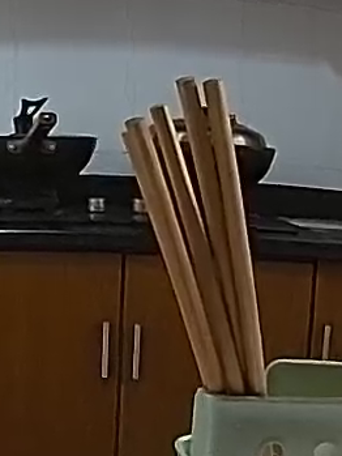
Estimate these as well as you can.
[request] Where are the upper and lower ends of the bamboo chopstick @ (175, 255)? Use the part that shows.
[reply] (130, 118) and (217, 393)
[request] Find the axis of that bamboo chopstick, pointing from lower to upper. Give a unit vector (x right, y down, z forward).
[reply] x=-0.27, y=-0.89, z=-0.37
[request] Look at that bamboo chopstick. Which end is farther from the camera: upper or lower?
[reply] The lower end
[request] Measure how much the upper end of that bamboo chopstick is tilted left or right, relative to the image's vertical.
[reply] Left by 18°
